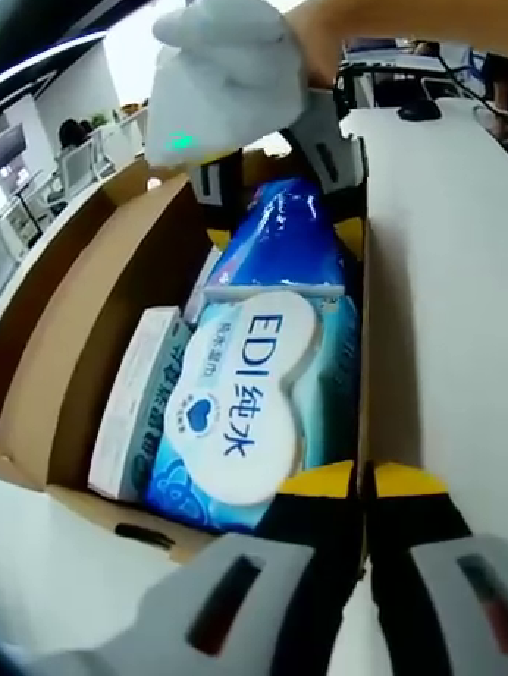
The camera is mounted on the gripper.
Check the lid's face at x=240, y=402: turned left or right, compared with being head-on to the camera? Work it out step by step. Normal (right, down, forward): [-0.36, -0.55, -0.75]
Result: Left
